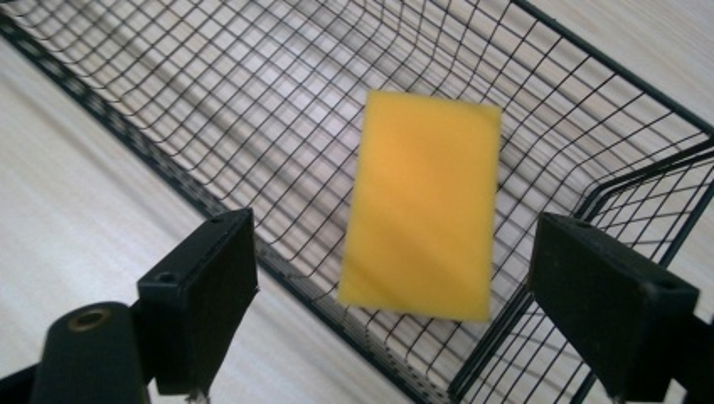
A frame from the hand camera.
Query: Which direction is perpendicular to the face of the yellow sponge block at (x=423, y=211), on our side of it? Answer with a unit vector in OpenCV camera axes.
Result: (0.00, -0.21, -0.98)
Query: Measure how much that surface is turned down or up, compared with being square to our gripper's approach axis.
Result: up by 30°
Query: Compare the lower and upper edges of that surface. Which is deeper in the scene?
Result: upper
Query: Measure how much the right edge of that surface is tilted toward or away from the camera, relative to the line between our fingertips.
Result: toward by 1°
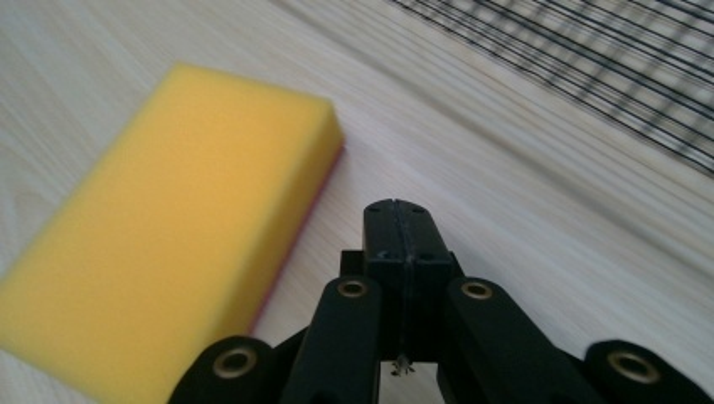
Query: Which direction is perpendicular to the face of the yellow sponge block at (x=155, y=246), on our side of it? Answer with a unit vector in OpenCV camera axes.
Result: (-0.11, -0.39, -0.91)
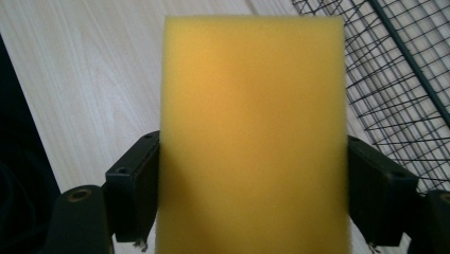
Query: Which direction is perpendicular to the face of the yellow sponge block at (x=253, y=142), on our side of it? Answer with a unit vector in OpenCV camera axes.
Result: (0.00, -0.05, -1.00)
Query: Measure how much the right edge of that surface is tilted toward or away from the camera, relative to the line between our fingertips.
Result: toward by 1°
